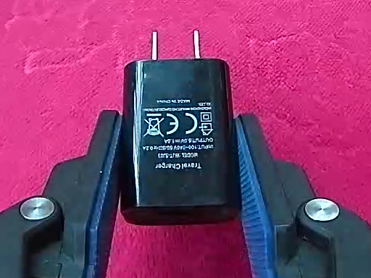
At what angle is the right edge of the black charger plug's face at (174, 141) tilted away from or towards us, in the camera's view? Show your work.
Normal (right, down, forward): (0.00, -0.33, -0.95)
Result: Towards by 1 deg.
